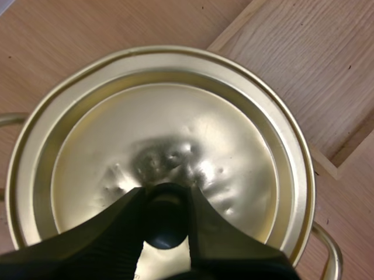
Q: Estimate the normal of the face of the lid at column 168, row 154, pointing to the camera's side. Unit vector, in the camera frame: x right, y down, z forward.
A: (0.03, 0.08, -1.00)
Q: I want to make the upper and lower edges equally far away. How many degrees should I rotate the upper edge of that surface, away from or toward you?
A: Turn it away from me by 8 degrees.
